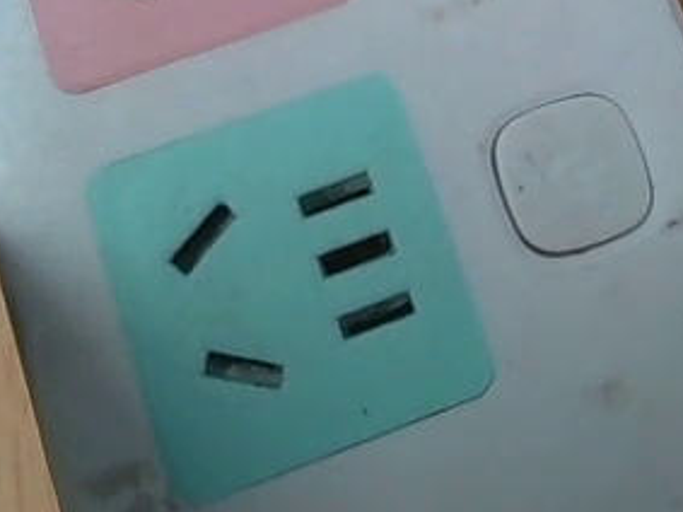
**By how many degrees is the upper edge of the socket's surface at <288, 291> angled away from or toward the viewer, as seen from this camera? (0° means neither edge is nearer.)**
6 degrees toward the viewer

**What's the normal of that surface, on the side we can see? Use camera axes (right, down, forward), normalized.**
x=0.00, y=0.07, z=-1.00

